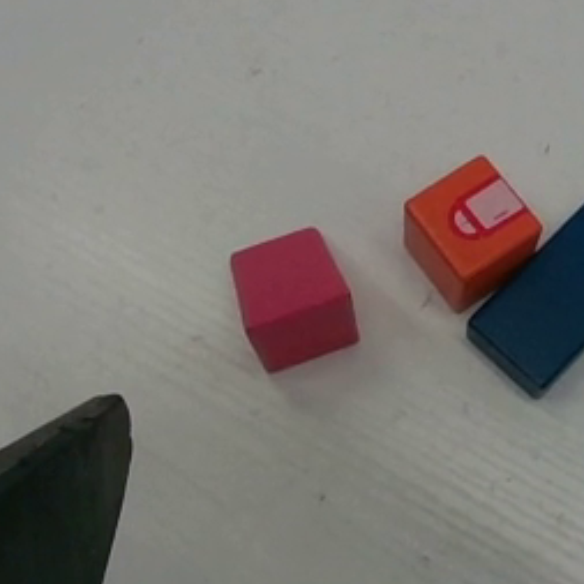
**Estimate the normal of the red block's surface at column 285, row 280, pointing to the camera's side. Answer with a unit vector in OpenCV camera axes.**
x=-0.31, y=-0.85, z=-0.42

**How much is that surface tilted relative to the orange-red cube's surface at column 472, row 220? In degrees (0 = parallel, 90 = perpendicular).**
43 degrees.

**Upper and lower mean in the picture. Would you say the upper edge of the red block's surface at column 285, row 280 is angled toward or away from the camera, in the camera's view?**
Away.

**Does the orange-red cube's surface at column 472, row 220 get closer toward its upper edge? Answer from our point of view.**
Nope.

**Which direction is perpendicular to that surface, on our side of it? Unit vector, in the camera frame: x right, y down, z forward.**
x=-0.12, y=-0.35, z=-0.93

